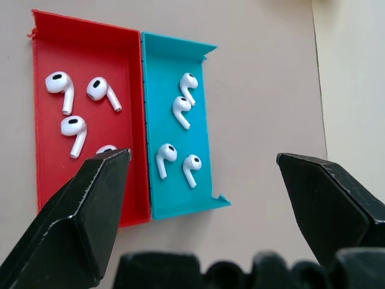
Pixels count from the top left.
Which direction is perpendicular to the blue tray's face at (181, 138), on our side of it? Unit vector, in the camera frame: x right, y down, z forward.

x=0.47, y=-0.11, z=-0.88

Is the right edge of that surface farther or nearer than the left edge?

Farther.

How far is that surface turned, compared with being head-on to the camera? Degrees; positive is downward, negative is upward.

-8

